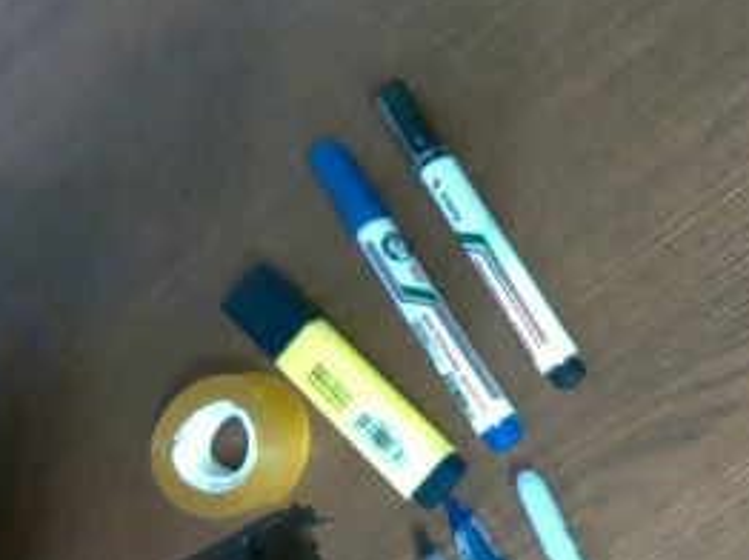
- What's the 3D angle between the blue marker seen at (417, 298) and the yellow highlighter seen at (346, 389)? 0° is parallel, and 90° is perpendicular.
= 13 degrees
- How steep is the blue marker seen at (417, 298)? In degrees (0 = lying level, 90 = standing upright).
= 0 degrees
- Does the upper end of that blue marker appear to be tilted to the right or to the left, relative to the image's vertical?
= left
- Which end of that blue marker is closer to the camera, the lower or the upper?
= lower
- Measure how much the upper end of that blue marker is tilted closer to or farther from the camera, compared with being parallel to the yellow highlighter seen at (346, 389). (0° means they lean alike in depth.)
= closer by 3 degrees
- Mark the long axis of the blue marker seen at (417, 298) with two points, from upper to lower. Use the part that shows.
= (319, 143) and (512, 446)
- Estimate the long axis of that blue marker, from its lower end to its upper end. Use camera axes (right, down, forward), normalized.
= (-0.48, -0.81, 0.34)
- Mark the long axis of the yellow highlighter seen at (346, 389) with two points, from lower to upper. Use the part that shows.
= (449, 493) and (237, 280)
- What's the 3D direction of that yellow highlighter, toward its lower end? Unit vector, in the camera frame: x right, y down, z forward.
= (0.63, 0.67, -0.39)
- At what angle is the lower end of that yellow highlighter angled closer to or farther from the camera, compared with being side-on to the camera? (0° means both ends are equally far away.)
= closer by 20 degrees
